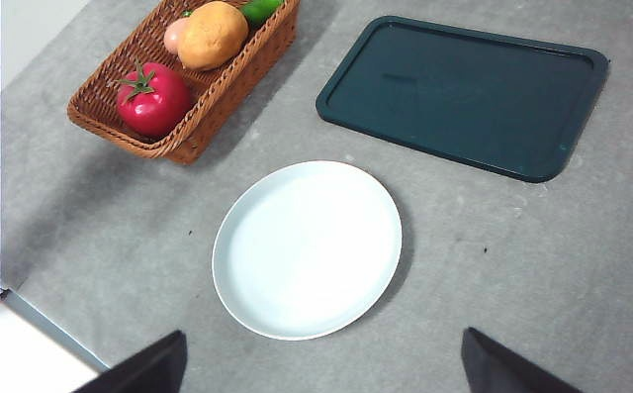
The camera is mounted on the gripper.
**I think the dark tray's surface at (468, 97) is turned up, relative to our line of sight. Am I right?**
yep

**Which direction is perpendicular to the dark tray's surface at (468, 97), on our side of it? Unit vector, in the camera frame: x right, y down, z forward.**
[-0.27, -0.53, -0.80]

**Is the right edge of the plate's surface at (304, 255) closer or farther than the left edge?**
closer

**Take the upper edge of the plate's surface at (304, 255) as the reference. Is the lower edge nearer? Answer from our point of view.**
yep

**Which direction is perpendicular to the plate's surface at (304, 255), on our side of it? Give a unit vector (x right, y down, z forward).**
[-0.28, -0.52, -0.81]

